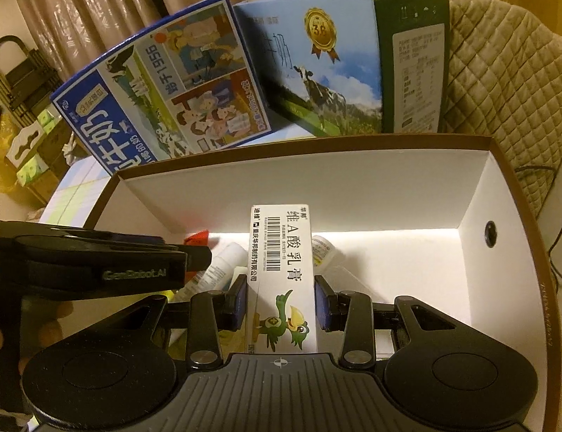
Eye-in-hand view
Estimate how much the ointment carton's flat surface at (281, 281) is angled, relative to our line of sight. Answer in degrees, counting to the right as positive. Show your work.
Normal (right, down, forward): (-0.03, -0.57, -0.82)
Result: -2
